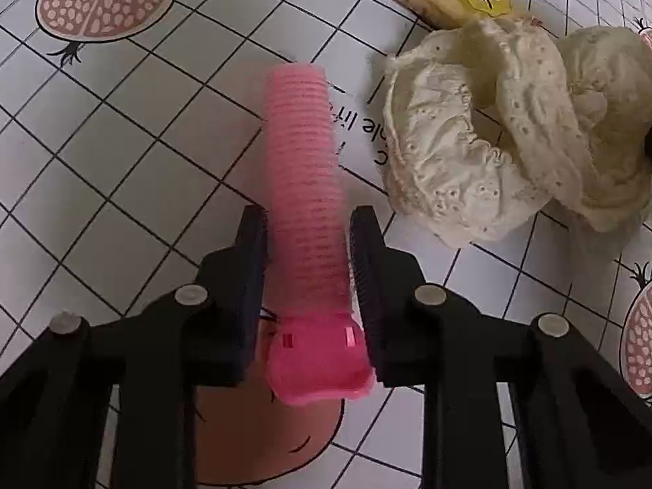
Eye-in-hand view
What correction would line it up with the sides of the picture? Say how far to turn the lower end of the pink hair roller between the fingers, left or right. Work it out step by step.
Ends: lower [322, 402]; upper [293, 64]
Result: Turn it left by 5°.
